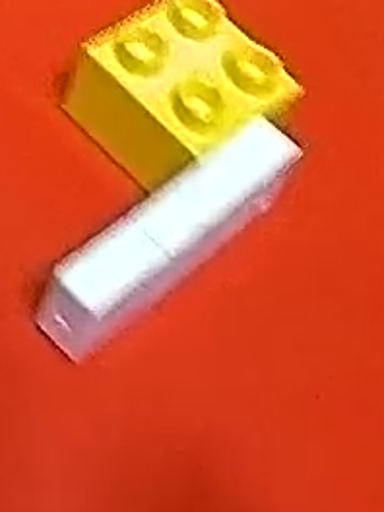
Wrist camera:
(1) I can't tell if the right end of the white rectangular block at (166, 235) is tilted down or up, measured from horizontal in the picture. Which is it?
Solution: up
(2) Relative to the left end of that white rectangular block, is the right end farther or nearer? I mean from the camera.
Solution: farther
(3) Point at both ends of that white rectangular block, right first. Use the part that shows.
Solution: (289, 137) and (42, 330)
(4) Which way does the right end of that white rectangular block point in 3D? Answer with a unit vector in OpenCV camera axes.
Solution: (0.66, -0.53, 0.53)
